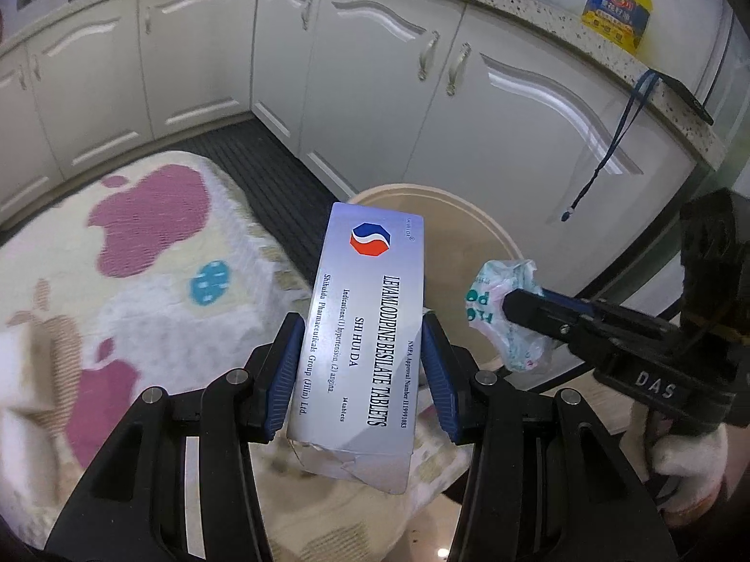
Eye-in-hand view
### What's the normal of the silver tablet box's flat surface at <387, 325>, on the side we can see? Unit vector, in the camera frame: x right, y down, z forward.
[0.15, -0.42, -0.90]

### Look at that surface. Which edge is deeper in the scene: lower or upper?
upper

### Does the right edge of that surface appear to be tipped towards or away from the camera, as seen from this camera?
away

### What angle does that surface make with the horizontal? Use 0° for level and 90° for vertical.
9 deg

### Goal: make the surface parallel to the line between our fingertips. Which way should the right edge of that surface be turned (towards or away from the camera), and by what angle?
turn it 5 deg towards the camera

